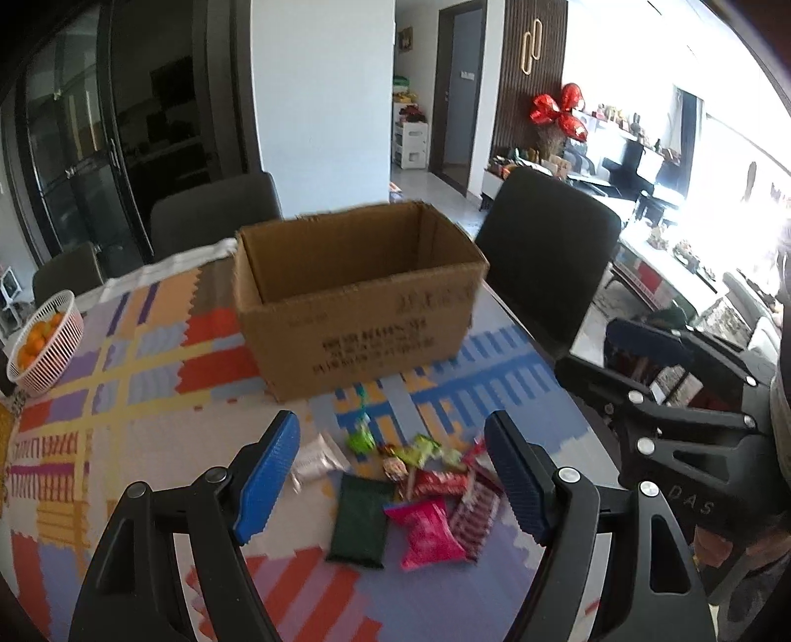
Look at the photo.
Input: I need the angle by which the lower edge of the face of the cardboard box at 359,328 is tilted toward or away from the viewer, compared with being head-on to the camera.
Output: away from the viewer by 48°
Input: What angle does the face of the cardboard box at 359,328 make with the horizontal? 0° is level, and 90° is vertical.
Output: 87°
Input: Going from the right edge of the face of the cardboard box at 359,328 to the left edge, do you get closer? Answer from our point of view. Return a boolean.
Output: true
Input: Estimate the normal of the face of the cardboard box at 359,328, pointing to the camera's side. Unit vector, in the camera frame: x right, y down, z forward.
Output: (0.34, 0.70, -0.63)
